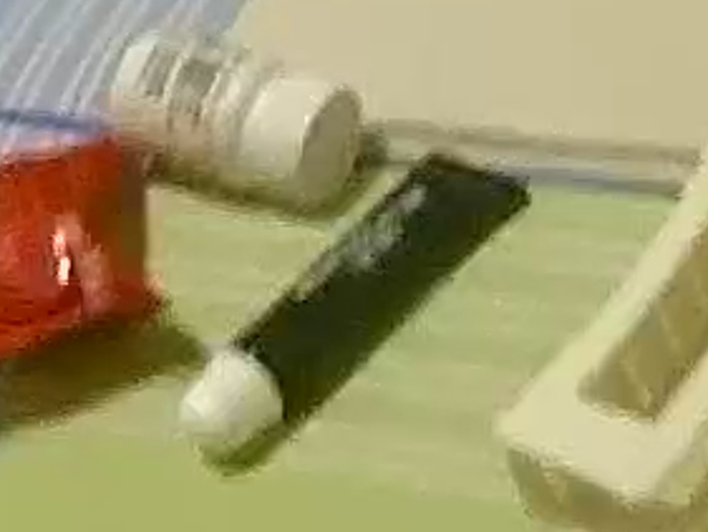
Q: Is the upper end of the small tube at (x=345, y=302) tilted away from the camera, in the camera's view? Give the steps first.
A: Ends: upper (x=492, y=154); lower (x=200, y=450)
Axis, lower to upper (right, down, forward): x=0.62, y=-0.61, z=0.49
Result: Yes
